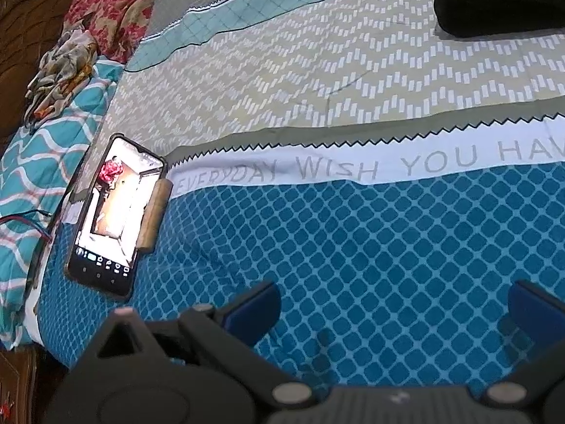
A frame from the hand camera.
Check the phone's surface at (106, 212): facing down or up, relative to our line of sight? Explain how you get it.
Normal (right, down, forward): x=0.58, y=-0.29, z=-0.76
Result: up

